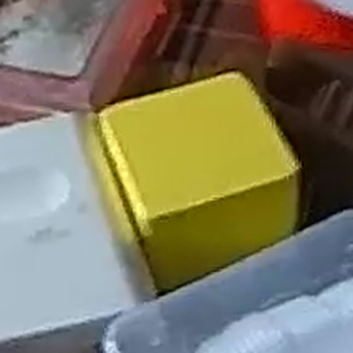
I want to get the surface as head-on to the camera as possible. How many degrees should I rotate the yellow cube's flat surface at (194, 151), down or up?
Turn it down by 40 deg.

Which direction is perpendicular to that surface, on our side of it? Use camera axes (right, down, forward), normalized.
[-0.06, -0.62, -0.78]

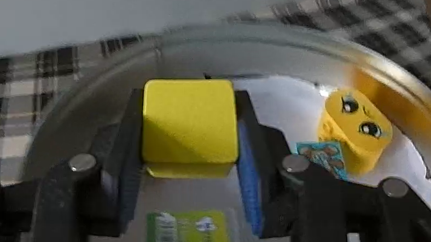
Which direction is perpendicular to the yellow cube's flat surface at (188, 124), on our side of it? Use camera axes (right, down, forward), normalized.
[0.06, -0.30, -0.95]

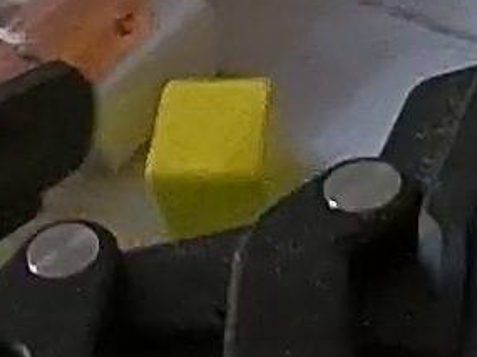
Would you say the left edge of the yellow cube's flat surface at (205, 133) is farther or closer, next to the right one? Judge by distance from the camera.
Farther.

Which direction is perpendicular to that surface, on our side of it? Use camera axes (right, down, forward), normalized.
[-0.25, -0.63, -0.74]

